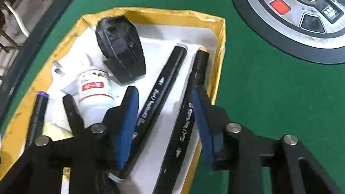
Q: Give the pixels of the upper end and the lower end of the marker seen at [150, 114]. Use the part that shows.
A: [179, 42] and [120, 183]
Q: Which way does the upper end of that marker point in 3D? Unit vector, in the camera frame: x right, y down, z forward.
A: x=0.34, y=-0.90, z=0.27
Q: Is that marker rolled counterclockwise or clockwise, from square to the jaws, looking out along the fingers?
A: Clockwise.
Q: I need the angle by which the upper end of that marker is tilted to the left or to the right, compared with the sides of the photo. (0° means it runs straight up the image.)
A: 23° to the right.
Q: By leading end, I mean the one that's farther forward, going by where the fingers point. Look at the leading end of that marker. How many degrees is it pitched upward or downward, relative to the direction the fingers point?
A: 42° upward.
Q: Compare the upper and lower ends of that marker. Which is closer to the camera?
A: The lower end.
